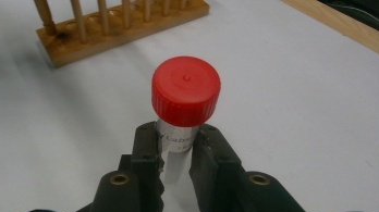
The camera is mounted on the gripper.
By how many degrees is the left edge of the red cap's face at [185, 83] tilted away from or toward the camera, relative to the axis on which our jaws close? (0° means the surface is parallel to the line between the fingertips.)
Toward by 1 deg
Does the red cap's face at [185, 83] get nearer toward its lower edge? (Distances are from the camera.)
Yes
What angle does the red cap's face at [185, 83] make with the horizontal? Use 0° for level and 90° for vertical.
4 deg
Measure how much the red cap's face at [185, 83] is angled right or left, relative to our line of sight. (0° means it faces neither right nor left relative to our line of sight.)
Right by 11 deg
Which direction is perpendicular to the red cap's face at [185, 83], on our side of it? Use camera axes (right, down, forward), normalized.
(0.16, -0.58, -0.80)
